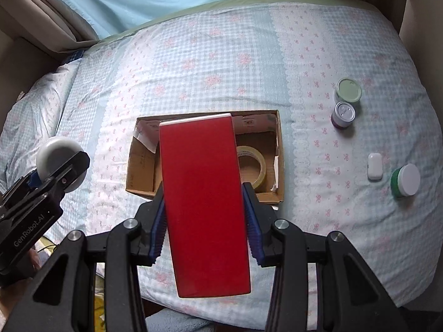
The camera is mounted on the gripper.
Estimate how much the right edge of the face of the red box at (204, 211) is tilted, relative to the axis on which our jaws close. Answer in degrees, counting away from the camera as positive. -2
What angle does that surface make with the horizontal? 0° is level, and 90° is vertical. 19 deg.
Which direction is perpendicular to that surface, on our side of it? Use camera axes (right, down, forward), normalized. (0.05, -0.05, -1.00)
